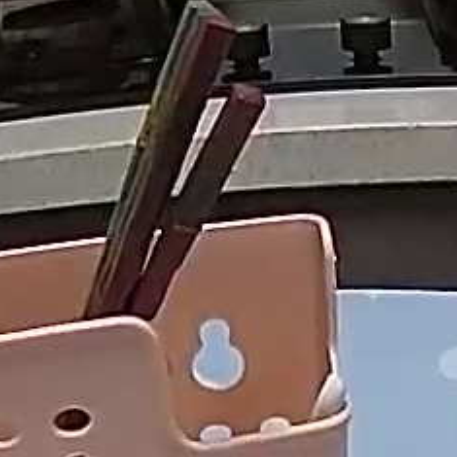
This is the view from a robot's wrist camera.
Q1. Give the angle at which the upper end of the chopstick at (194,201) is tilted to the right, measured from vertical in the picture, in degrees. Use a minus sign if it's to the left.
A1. 27

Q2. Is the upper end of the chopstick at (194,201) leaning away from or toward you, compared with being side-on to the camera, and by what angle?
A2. toward me by 33 degrees

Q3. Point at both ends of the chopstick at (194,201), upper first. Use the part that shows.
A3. (255,86) and (136,317)

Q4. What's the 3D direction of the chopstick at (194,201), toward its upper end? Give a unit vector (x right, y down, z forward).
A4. x=0.39, y=-0.74, z=-0.54

